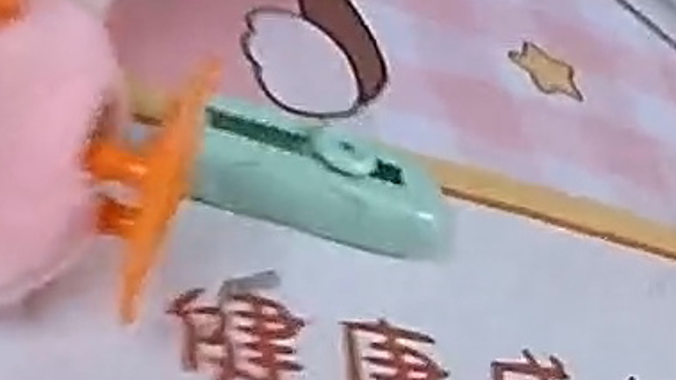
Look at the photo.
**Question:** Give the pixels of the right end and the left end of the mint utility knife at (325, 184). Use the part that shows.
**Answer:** (452, 228) and (198, 142)

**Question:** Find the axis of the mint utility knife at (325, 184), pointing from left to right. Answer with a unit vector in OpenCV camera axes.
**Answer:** (0.90, 0.30, 0.32)

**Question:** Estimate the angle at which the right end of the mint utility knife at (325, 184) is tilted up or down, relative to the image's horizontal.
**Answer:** 19 degrees down

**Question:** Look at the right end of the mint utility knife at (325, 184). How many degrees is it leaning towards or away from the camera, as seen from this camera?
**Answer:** 18 degrees away

